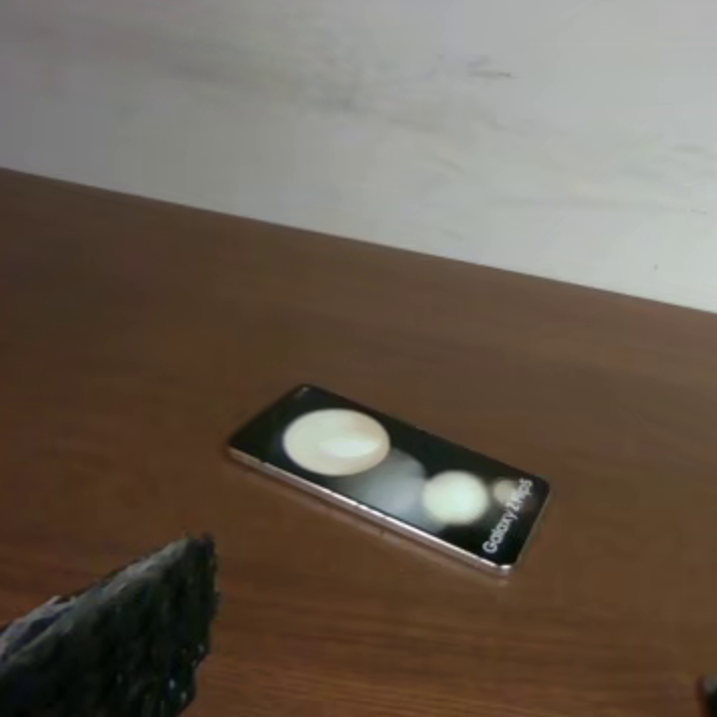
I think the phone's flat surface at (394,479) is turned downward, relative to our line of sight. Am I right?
nope
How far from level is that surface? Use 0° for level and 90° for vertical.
1°
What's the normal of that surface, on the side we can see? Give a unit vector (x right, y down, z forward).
x=0.06, y=-0.84, z=-0.54
